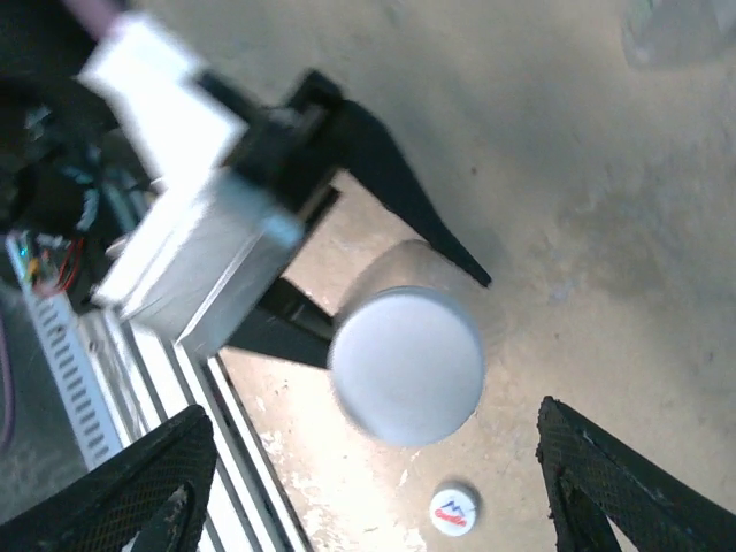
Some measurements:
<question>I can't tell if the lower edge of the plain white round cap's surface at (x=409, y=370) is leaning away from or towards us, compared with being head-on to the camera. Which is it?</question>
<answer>away from us</answer>
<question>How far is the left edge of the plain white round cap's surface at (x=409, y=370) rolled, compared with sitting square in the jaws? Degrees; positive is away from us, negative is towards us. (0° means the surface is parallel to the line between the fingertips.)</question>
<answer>3</answer>
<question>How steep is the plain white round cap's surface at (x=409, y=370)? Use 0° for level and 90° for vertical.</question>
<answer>14°</answer>
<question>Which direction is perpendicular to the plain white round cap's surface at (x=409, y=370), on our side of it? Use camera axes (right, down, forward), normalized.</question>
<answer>[-0.08, 0.08, -0.99]</answer>
